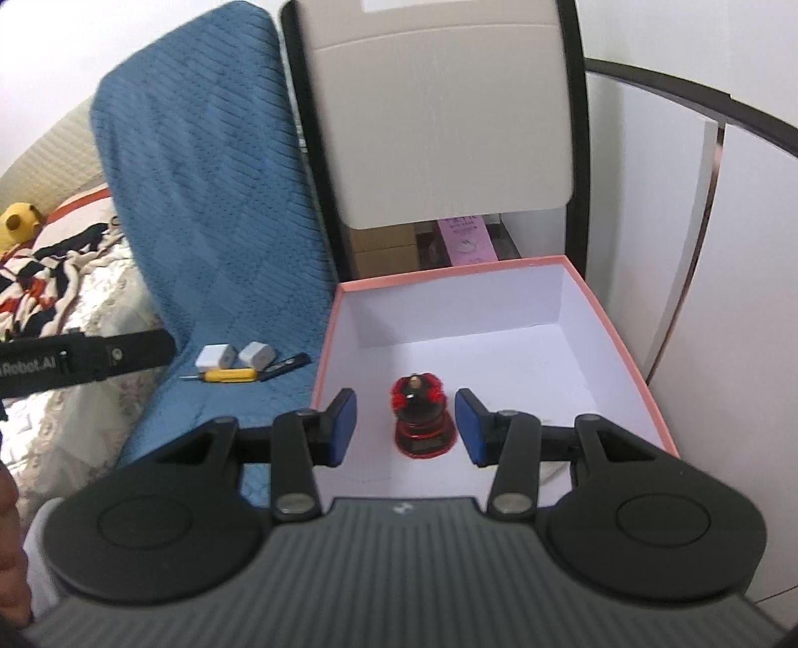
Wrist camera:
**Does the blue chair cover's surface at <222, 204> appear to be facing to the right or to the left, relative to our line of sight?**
left

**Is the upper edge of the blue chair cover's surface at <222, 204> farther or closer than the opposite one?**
closer

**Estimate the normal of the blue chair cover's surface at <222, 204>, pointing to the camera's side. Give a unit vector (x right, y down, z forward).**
[-0.12, 0.59, -0.80]

